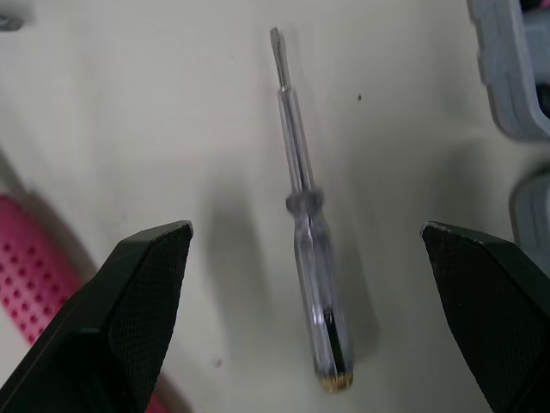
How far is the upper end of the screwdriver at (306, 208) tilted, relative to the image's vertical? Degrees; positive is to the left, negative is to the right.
10

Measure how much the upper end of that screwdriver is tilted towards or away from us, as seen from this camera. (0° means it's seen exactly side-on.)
away by 1°

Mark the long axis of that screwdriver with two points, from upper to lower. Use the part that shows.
(275, 27) and (337, 391)

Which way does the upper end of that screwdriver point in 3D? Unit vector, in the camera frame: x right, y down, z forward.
x=-0.17, y=-0.99, z=0.03

